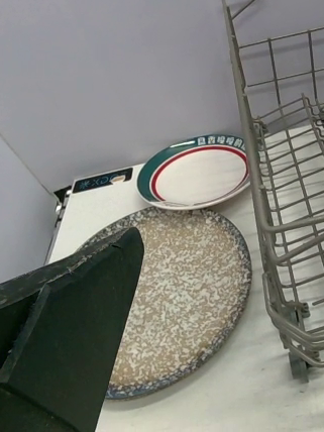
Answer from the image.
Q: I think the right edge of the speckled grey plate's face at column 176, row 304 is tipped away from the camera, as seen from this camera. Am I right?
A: no
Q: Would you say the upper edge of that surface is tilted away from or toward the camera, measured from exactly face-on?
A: away
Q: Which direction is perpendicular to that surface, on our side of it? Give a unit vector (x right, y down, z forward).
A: x=-0.37, y=-0.65, z=-0.66
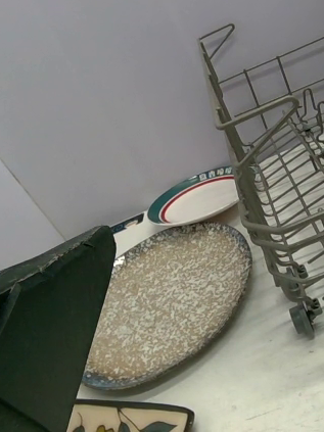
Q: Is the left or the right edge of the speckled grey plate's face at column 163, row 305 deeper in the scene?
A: left
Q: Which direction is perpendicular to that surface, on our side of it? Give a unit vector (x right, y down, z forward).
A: x=-0.48, y=-0.76, z=-0.44
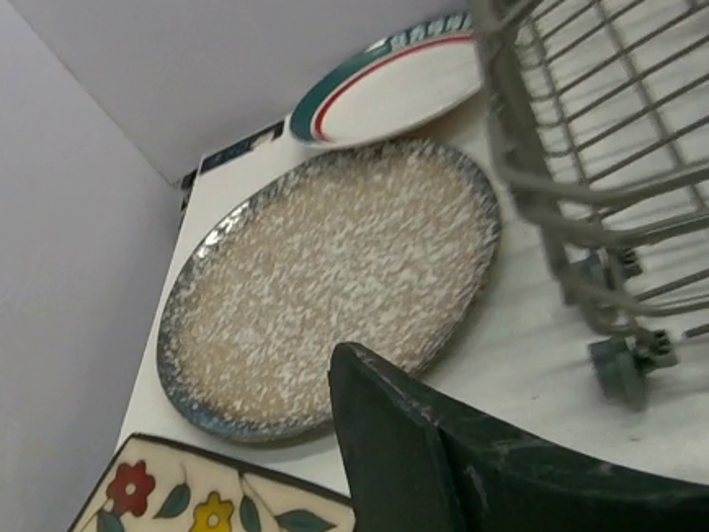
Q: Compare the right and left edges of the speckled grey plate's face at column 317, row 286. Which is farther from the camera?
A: left
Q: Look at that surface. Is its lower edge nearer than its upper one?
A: yes
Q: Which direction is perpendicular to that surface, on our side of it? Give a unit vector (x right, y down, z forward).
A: x=-0.45, y=-0.63, z=-0.63
